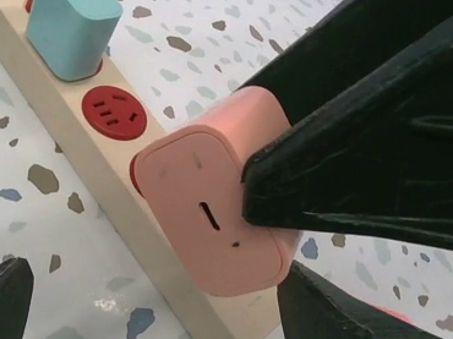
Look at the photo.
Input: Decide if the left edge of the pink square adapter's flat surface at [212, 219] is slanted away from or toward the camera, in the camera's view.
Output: Away.
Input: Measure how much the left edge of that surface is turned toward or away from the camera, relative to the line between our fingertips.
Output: Away by 23 deg.
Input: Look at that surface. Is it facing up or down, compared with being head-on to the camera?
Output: Down.
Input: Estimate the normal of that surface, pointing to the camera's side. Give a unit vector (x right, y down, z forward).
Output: x=-0.30, y=0.37, z=-0.88
